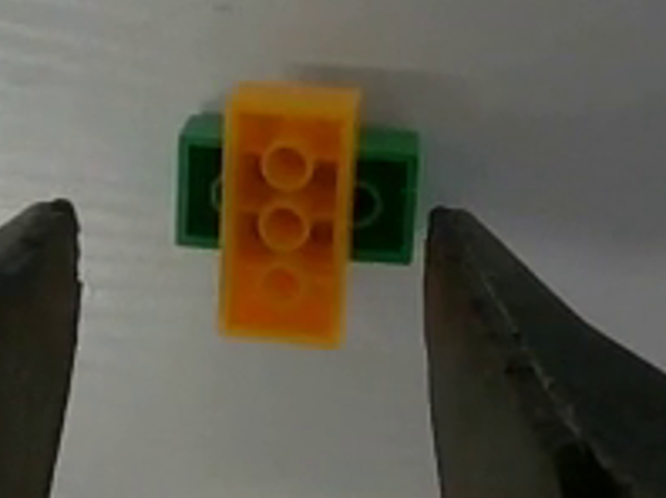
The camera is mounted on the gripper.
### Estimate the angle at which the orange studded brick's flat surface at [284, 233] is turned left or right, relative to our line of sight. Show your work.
Normal (right, down, forward): (-0.06, 0.31, -0.95)
Result: 6 deg left.

